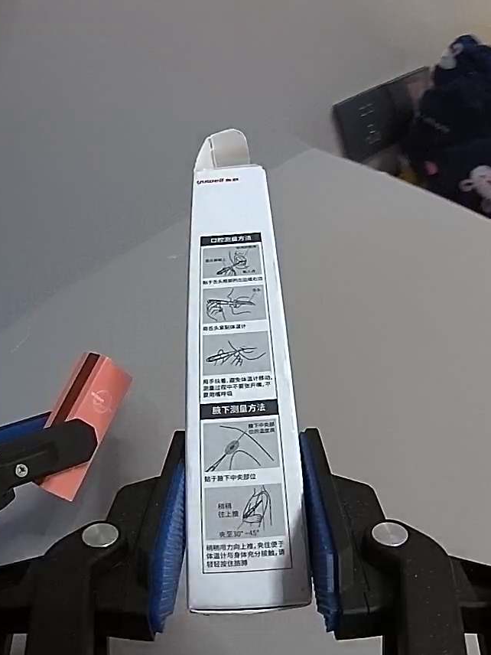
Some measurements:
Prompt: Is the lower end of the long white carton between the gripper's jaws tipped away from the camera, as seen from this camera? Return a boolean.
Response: False

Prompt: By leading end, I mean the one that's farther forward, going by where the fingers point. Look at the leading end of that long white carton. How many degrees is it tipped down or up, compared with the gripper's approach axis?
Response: Up by 40°

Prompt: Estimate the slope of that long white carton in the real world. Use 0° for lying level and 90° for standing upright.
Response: 11°

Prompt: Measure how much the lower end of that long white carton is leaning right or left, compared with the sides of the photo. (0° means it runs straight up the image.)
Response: Right by 3°

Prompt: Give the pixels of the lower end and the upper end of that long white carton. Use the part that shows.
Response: (252, 613) and (229, 131)

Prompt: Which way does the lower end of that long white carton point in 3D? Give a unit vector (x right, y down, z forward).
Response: [0.05, 0.82, -0.57]

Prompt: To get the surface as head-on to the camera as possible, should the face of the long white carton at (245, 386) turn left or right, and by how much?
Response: Turn it right by 3°

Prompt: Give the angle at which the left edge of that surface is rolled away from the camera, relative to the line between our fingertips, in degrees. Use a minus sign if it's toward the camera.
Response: 3

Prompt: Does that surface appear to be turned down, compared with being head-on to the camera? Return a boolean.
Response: False

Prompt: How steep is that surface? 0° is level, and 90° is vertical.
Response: 20°

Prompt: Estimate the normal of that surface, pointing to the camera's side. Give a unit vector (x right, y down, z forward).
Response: [-0.05, -0.57, -0.82]

